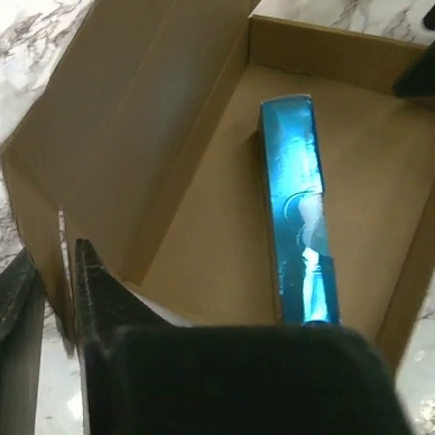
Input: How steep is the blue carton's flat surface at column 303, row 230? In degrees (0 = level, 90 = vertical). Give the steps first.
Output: Normal (right, down, forward): [0.01, -0.30, -0.95]
Up: [-0.01, -0.29, -0.96]
Result: 1 degree
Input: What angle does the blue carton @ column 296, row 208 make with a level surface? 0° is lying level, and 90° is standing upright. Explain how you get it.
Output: Ends: upper column 284, row 96; lower column 307, row 324
Axis, lower to upper (right, down, forward): [-0.02, -0.95, 0.30]
Up: [-0.01, -0.29, -0.96]
Result: 1 degree
